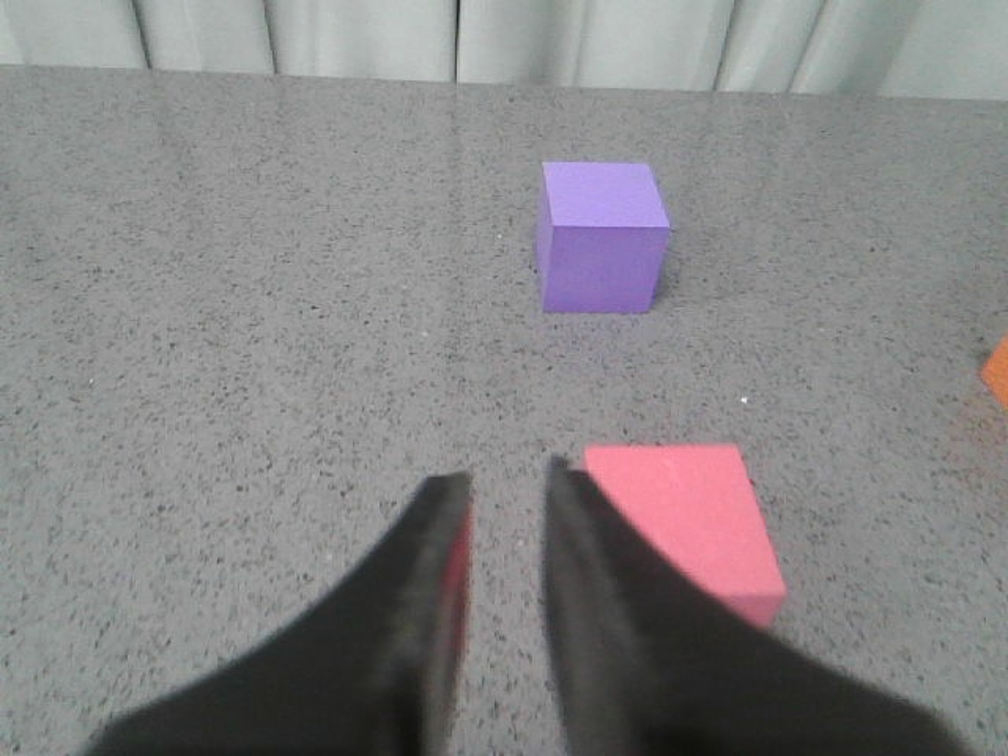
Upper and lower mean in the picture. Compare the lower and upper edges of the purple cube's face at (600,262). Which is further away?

The lower edge

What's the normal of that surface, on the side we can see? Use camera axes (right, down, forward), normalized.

x=0.04, y=0.75, z=-0.66

